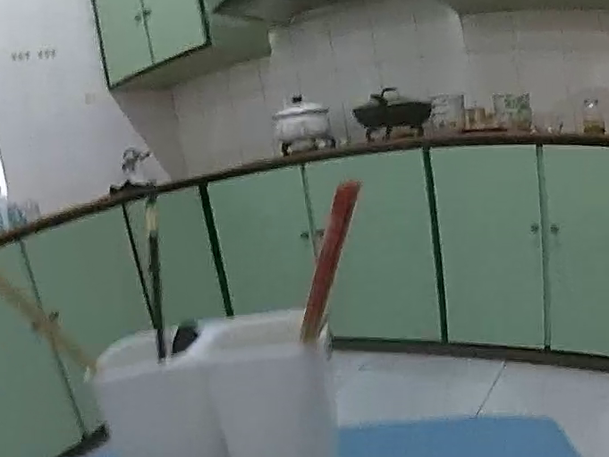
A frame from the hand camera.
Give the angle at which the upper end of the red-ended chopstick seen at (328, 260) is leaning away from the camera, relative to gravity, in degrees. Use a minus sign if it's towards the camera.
-24
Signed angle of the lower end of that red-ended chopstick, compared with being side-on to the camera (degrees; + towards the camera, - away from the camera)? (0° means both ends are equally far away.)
-32
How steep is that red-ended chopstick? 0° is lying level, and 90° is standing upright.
59°
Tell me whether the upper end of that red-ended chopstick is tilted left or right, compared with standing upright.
right
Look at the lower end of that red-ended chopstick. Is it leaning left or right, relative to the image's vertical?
left
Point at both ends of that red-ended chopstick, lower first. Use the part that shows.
(306, 342) and (350, 179)
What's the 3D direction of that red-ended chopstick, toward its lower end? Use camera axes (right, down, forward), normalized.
x=-0.19, y=0.86, z=0.48
